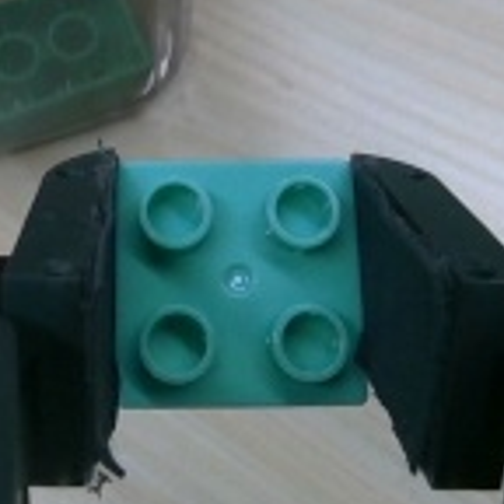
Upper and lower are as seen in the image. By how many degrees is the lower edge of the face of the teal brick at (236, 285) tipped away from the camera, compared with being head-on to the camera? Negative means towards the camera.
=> -8
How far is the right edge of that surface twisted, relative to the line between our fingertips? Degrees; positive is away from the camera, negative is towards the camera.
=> 0
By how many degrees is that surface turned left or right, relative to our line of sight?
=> 6 degrees right
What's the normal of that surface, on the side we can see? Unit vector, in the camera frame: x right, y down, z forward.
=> [0.12, -0.18, -0.98]
